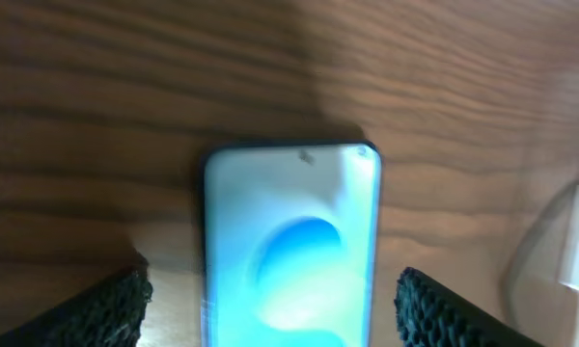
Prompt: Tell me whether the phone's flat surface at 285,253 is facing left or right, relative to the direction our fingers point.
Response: Right.

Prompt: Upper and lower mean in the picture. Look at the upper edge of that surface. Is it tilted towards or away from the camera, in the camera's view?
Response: Towards.

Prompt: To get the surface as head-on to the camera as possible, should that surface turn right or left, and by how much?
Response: Turn it 29° left.

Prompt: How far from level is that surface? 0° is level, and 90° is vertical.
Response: 6°.

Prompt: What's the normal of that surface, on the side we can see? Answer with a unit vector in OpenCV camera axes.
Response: [0.47, 0.15, -0.87]

